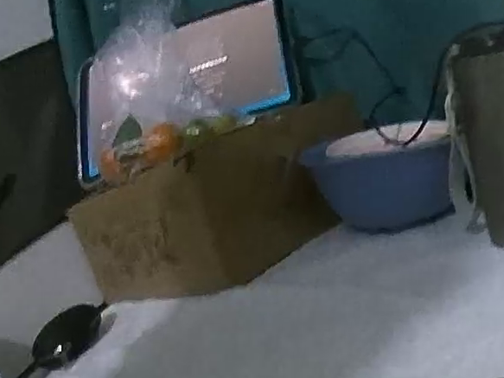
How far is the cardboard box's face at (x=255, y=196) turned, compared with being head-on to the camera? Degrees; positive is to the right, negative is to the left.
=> 42
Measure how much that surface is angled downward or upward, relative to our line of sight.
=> up by 8 degrees
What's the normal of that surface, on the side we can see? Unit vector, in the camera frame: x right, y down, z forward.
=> x=0.66, y=-0.12, z=-0.75
